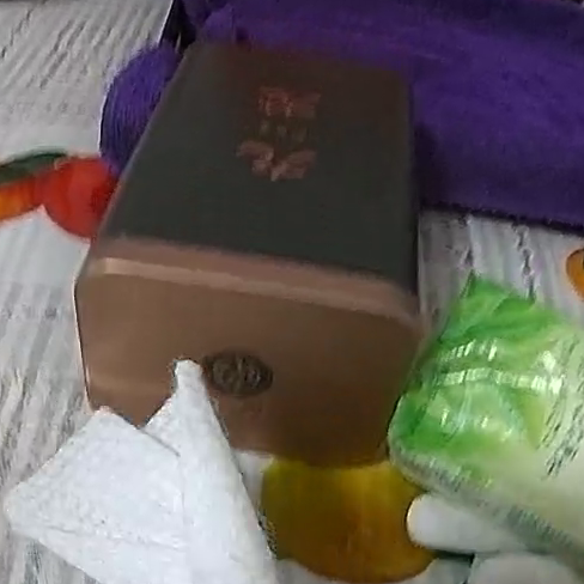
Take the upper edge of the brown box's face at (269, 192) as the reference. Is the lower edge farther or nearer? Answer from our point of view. Nearer.
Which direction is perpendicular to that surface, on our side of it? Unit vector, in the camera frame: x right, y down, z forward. [0.12, -0.70, -0.70]
